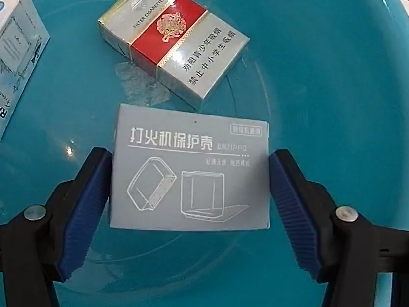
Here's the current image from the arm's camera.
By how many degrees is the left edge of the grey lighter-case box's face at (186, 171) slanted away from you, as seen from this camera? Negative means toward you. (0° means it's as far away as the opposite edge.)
-10
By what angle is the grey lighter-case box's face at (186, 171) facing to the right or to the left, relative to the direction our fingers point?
13 deg to the right
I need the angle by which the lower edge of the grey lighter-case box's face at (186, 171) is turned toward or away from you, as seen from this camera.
7 deg toward me
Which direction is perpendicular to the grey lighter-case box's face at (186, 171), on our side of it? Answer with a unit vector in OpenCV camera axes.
(0.23, -0.18, -0.96)
